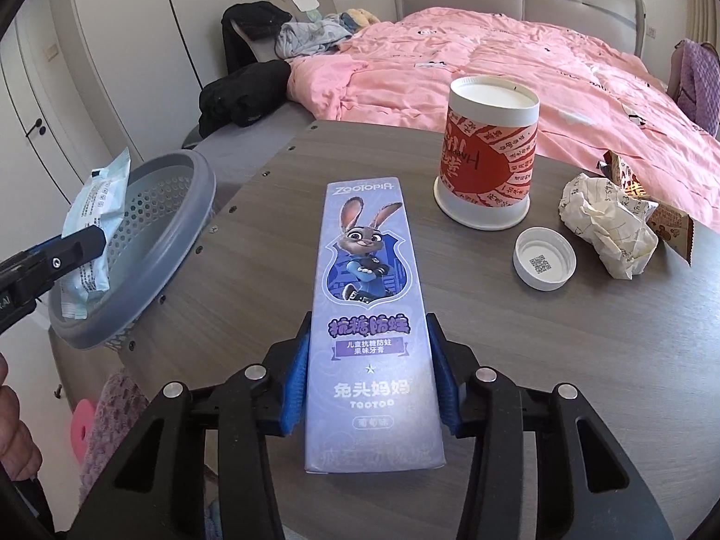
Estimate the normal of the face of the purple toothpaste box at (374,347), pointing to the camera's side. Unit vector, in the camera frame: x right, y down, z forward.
[-0.09, -0.62, -0.78]

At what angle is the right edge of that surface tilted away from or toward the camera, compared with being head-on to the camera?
3° toward the camera

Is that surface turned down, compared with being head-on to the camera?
No

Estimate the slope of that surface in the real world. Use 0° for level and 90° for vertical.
6°

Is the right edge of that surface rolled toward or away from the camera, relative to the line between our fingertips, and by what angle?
4° toward the camera

